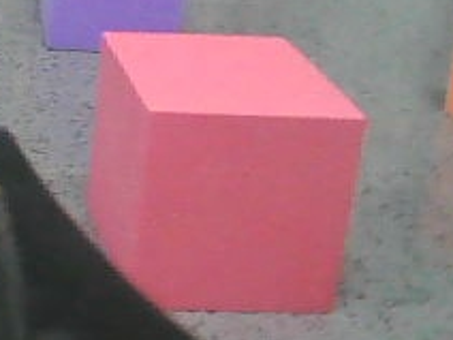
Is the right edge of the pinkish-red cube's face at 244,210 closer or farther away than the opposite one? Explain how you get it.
Normal (right, down, forward): (0.25, 0.47, -0.84)
Result: Farther away
